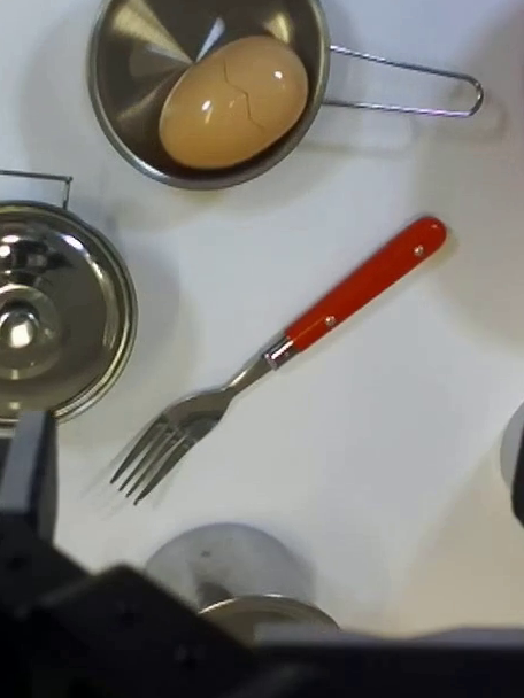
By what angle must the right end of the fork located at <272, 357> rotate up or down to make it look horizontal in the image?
turn it down by 38°
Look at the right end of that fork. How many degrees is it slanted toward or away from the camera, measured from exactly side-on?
toward the camera by 5°
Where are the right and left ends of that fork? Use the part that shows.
<444, 224> and <111, 481>
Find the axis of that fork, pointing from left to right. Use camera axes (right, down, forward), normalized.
[0.78, -0.62, -0.08]
